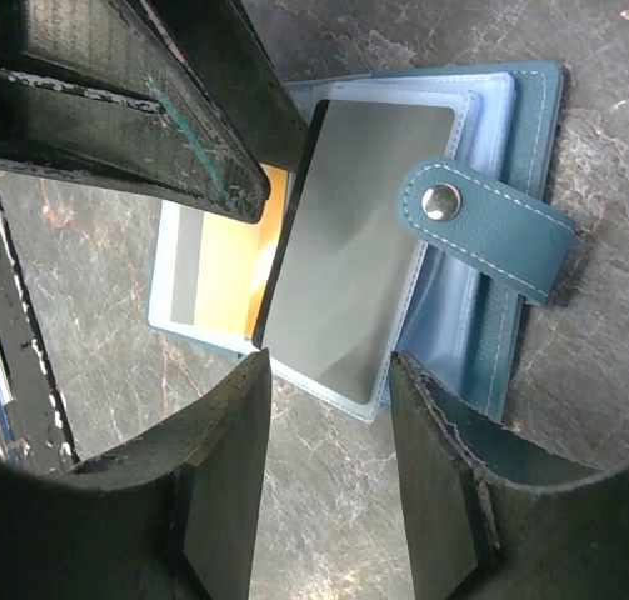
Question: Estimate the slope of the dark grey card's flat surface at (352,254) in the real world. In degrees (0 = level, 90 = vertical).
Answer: 3°

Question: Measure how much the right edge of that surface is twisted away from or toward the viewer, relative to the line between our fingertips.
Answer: 39° toward

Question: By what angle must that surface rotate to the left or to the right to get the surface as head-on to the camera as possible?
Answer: turn it 38° right

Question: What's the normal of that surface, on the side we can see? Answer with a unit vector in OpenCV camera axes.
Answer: [-0.66, -0.01, -0.75]

